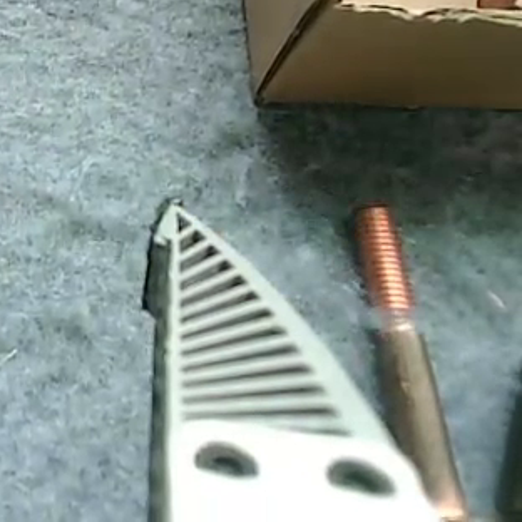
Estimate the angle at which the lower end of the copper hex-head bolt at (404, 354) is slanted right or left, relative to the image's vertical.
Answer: Right by 13°.
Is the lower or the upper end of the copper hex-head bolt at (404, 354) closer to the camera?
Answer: Lower.
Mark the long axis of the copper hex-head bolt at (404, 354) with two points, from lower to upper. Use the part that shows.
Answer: (440, 521) and (370, 205)
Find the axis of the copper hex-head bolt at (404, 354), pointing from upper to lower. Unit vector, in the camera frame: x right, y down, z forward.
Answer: (0.11, 0.95, -0.31)
